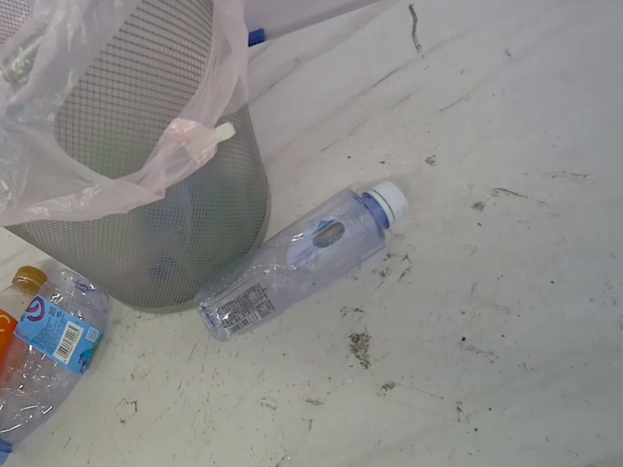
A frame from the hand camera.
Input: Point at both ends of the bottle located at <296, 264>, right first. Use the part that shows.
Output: <403, 194> and <204, 324>
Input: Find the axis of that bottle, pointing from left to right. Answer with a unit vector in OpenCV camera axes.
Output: (0.82, -0.53, 0.22)
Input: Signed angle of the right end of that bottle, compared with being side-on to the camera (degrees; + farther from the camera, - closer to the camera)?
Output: 10
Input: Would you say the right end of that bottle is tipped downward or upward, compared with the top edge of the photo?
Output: up
